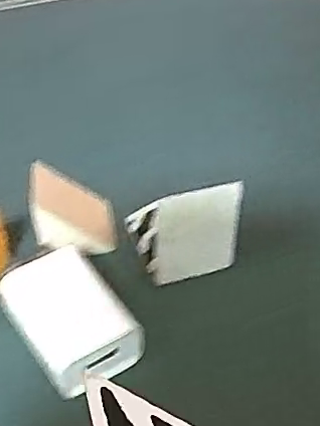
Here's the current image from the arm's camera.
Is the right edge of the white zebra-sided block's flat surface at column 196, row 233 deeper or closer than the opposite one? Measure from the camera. deeper
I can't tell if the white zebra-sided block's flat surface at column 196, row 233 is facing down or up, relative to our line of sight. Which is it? down
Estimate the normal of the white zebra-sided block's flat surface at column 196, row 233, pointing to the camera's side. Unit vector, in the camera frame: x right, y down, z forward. [0.32, 0.61, -0.72]
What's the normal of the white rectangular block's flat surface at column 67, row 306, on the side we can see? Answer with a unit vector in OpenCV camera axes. [-0.02, -0.69, -0.72]
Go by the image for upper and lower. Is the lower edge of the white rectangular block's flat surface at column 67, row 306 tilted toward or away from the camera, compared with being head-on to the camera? toward the camera
